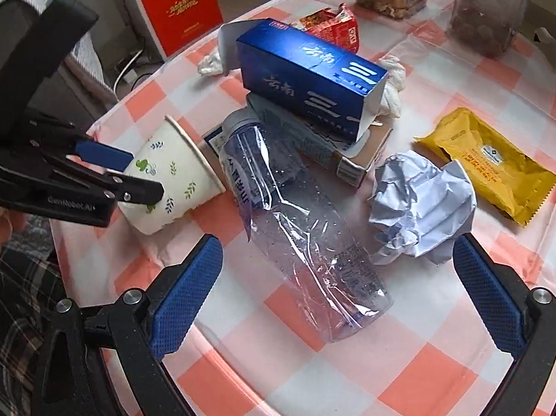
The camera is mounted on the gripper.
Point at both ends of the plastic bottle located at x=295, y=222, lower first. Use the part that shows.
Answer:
x=368, y=324 and x=229, y=115
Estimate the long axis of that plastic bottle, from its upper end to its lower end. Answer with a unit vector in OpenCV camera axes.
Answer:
[0.50, 0.80, -0.33]
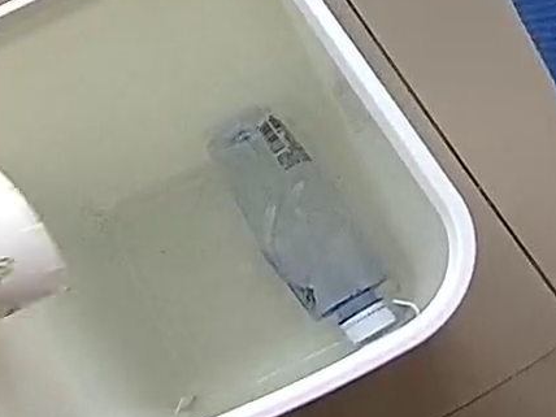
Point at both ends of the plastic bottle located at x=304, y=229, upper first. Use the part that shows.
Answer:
x=237, y=117 and x=374, y=336
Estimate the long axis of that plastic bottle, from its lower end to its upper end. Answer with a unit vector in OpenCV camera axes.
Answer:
[-0.48, -0.86, 0.17]
